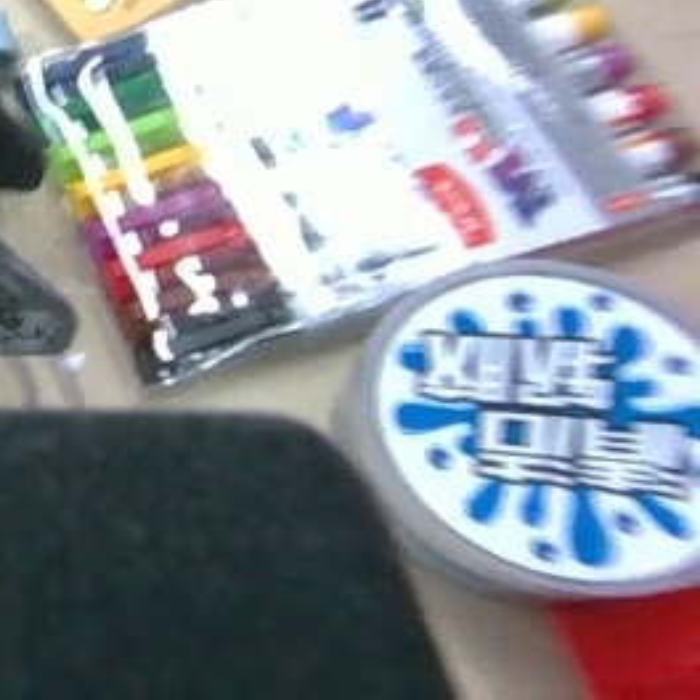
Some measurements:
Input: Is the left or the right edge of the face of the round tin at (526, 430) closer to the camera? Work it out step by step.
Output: Normal (right, down, forward): [0.11, -0.19, -0.98]
Result: Left
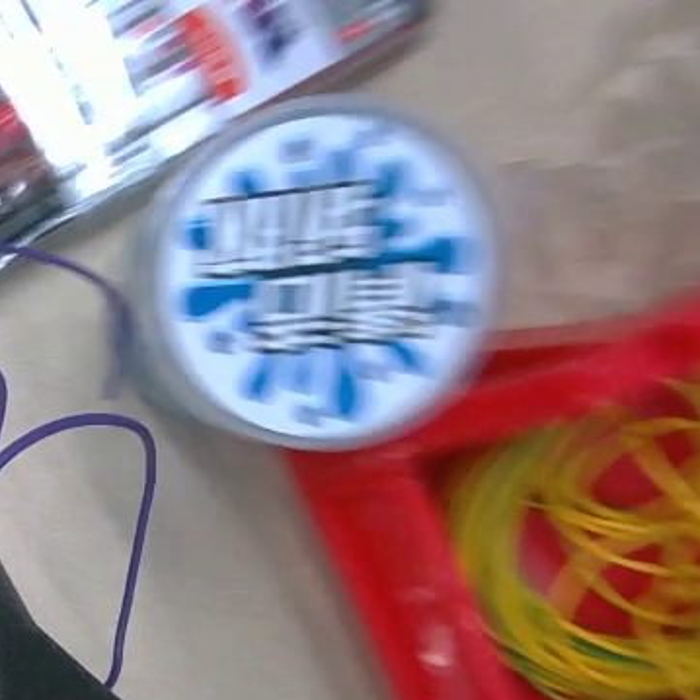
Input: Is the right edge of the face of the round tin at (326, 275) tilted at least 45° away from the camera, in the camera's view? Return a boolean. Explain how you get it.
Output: Normal (right, down, forward): [0.37, -0.03, -0.93]
Result: False
